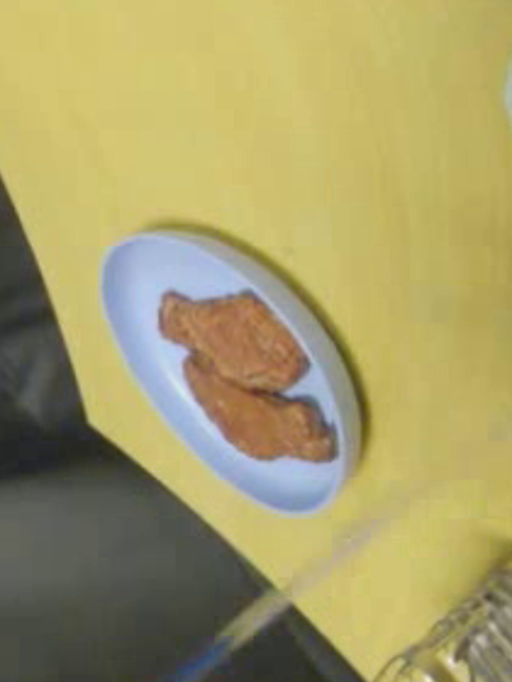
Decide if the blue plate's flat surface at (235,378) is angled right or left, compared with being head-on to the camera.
left
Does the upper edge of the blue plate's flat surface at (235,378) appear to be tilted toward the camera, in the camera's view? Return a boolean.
true
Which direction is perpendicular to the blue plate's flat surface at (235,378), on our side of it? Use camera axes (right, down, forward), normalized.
(-0.77, 0.36, -0.52)
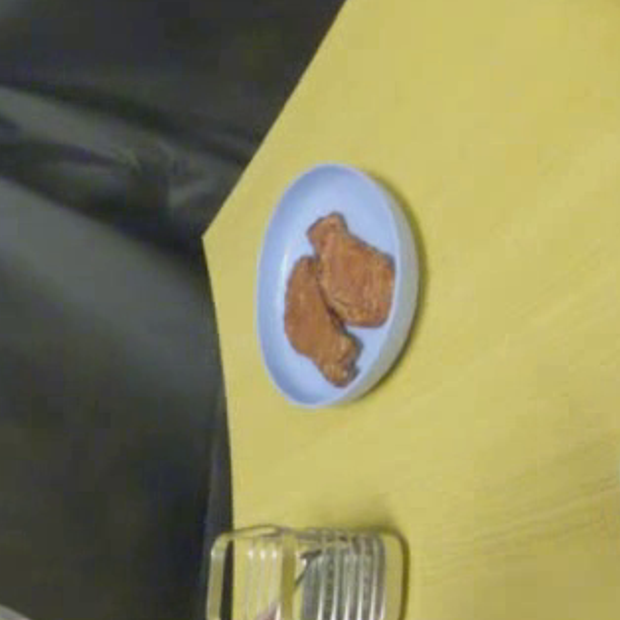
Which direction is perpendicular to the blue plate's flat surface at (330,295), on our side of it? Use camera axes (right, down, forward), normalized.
(-0.84, -0.24, -0.49)
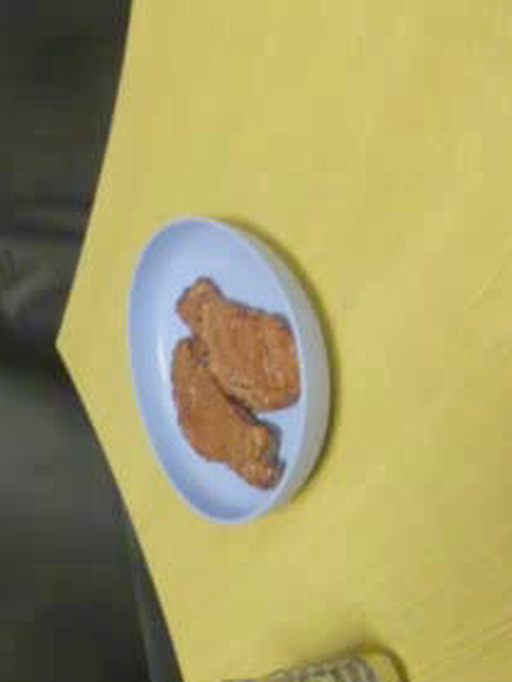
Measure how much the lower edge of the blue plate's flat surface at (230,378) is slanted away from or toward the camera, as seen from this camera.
6 deg toward the camera
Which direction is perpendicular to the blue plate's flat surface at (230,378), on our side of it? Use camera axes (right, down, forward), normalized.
(-0.83, -0.07, -0.55)
